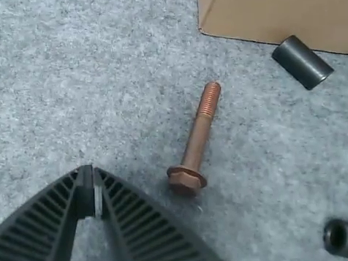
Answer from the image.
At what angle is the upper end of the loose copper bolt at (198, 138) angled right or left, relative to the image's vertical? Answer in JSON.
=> {"direction": "right", "degrees": 16}
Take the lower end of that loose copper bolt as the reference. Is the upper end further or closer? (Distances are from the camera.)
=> further
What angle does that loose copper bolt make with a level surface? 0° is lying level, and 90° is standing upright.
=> 7 degrees
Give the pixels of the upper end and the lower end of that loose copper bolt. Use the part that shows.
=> (215, 81) and (182, 194)
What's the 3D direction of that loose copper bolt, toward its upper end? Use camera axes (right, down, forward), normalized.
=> (0.27, -0.77, 0.58)
